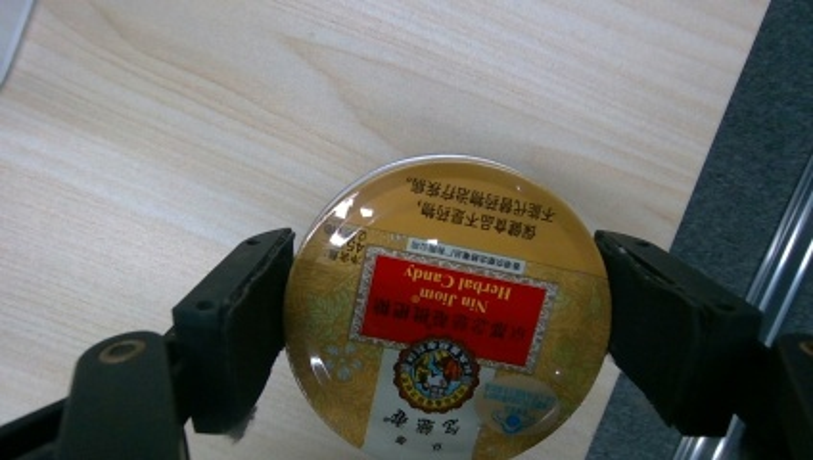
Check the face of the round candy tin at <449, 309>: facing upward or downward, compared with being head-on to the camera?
down
